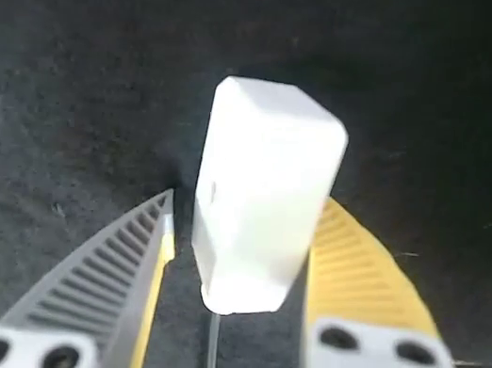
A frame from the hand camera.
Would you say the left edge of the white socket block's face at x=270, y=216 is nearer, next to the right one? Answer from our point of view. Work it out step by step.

Normal (right, down, forward): x=0.22, y=0.55, z=-0.80
Result: yep

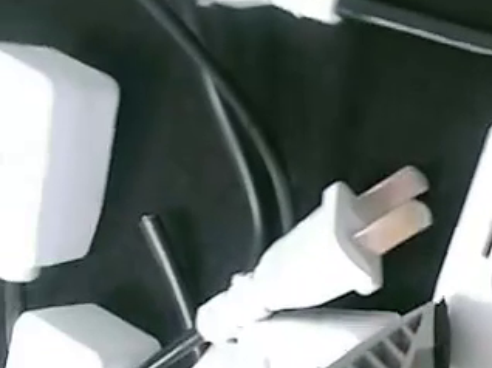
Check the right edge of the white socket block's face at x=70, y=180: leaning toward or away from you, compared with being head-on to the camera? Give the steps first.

Normal (right, down, forward): x=0.52, y=0.30, z=-0.80
Result: away from me

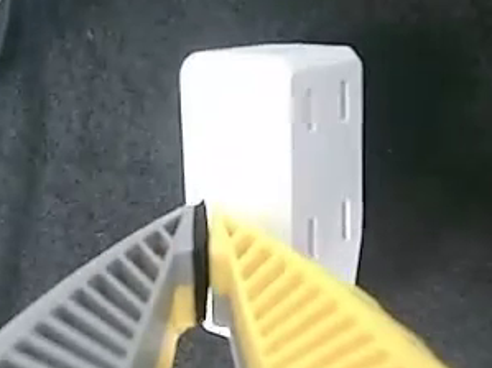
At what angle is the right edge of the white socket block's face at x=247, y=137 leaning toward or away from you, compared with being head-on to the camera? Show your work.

Normal (right, down, forward): x=-0.58, y=0.26, z=-0.77
Result: 37° toward me

